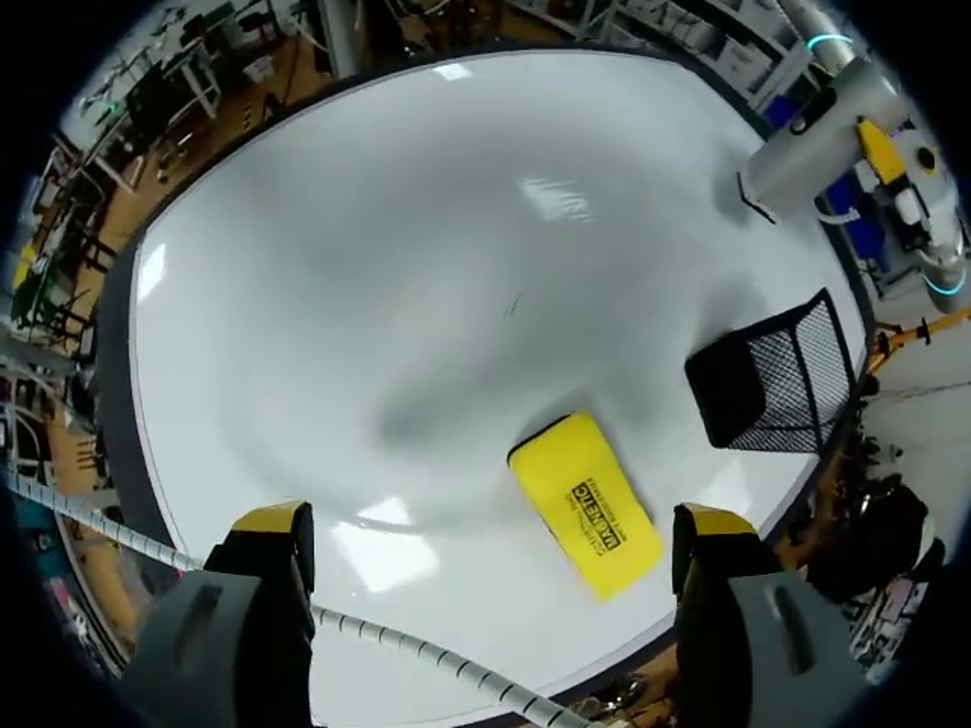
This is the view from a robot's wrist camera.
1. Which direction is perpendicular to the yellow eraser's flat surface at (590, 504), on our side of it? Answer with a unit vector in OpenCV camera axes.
[0.01, -0.17, -0.98]
